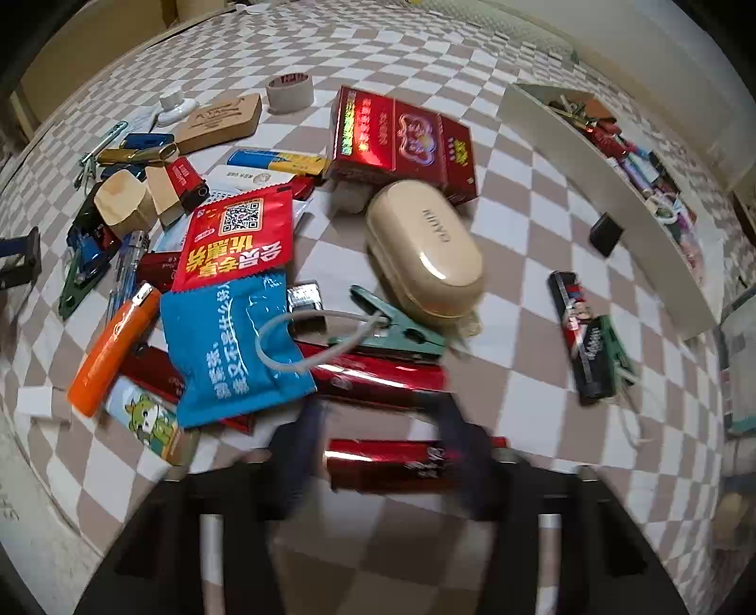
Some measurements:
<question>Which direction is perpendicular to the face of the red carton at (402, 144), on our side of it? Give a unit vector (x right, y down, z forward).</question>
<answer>[0.34, -0.09, -0.94]</answer>
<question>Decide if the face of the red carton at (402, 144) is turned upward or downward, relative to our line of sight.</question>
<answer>Up.</answer>
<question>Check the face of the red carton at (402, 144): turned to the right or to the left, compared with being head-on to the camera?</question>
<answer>Right.</answer>
